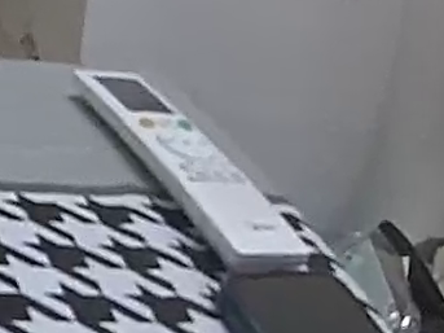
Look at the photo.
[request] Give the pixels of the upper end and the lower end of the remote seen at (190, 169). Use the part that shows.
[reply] (82, 61) and (288, 286)
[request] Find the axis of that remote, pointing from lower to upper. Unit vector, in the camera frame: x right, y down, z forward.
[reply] x=-0.53, y=-0.48, z=0.70
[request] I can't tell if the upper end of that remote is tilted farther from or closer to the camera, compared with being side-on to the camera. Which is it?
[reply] Farther
